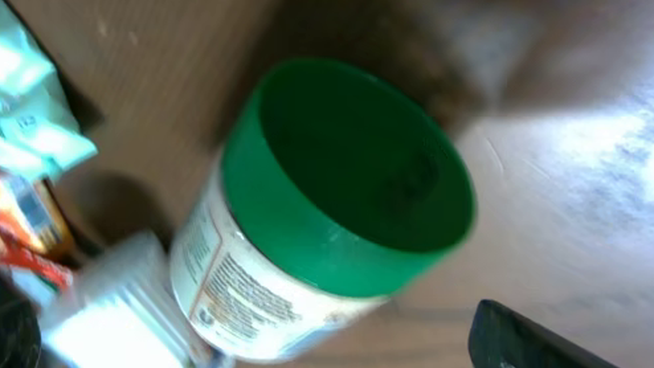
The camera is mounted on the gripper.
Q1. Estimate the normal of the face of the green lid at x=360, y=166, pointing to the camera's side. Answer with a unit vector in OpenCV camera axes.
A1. [0.48, -0.51, -0.71]

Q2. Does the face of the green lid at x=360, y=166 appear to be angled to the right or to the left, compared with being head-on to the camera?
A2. to the right

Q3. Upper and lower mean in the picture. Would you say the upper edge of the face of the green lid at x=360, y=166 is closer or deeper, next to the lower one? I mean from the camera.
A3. deeper

